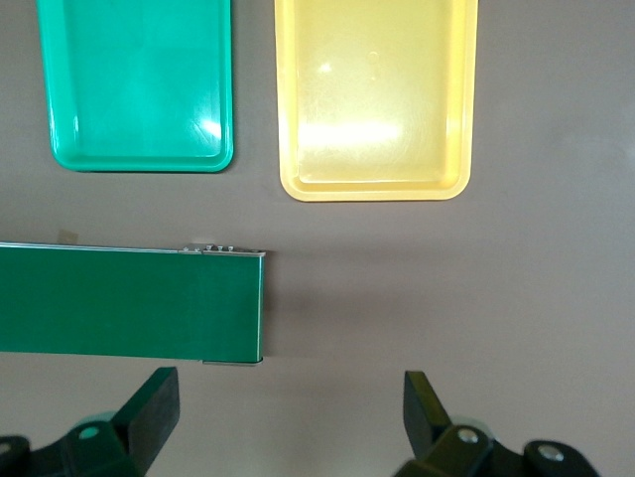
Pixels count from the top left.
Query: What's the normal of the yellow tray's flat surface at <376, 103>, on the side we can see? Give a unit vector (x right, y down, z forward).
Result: (-0.01, 0.15, -0.99)
